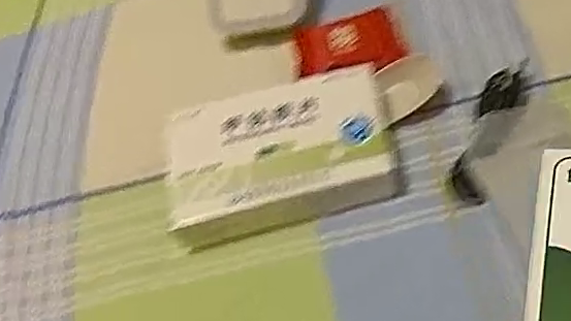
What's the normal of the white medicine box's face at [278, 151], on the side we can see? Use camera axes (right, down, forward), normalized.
x=-0.20, y=-0.52, z=-0.83
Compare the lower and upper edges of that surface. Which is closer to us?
the lower edge
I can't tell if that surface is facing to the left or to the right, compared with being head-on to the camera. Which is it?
to the left
